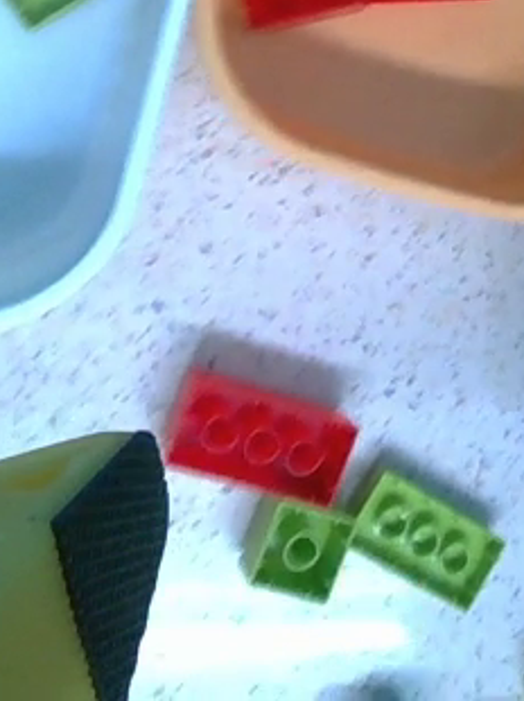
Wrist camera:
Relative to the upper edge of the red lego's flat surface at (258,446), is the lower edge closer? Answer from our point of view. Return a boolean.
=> false
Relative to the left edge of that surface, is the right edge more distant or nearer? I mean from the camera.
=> more distant
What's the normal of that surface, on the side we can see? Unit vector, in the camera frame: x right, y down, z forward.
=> [0.17, 0.26, -0.95]
